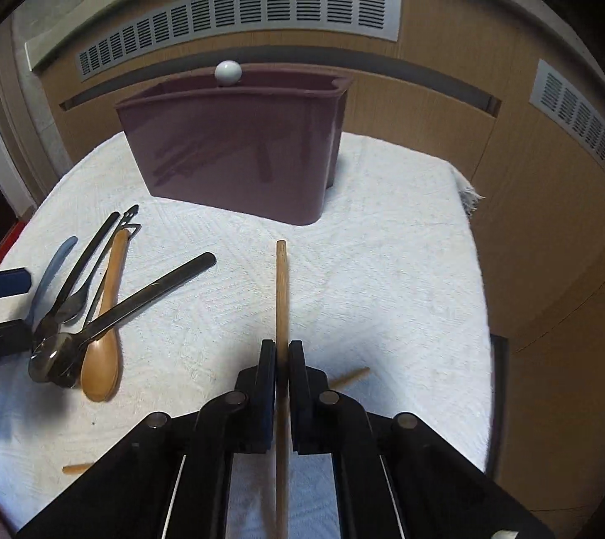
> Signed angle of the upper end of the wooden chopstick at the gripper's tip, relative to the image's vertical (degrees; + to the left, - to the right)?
0
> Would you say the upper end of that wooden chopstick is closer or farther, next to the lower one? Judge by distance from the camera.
Farther
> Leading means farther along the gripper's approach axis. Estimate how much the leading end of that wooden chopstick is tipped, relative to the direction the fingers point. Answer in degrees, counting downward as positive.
-42
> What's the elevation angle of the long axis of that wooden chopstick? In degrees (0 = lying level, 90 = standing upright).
0°
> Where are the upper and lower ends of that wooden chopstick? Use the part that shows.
x=282, y=239 and x=281, y=538
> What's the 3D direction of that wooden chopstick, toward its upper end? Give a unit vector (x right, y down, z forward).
[-0.04, -0.81, 0.59]
